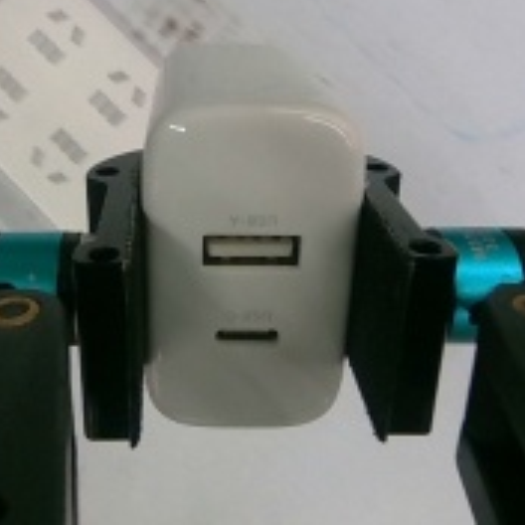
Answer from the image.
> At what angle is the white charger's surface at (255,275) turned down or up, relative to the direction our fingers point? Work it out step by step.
Normal (right, down, forward): x=0.12, y=0.42, z=-0.90
Fingers: x=-0.14, y=-0.43, z=0.89
Result: Up by 1°
